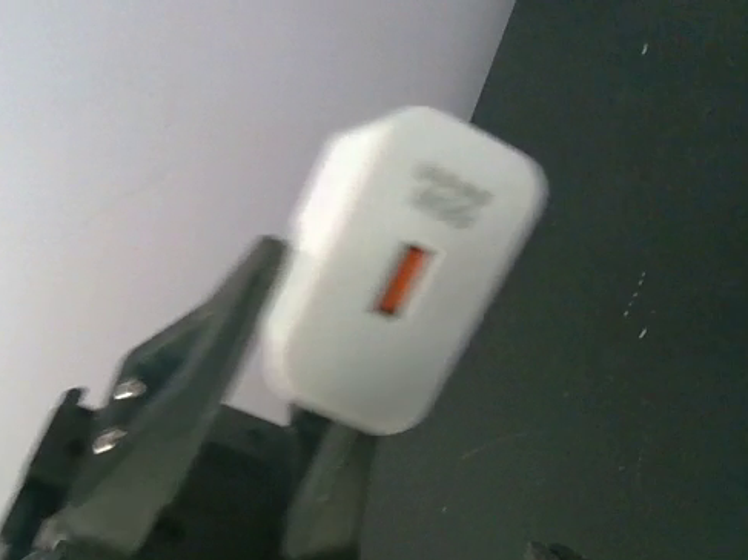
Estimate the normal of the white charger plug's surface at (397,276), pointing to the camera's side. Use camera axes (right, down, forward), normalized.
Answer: (0.21, 0.18, -0.96)
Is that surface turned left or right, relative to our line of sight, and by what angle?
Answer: right by 14 degrees
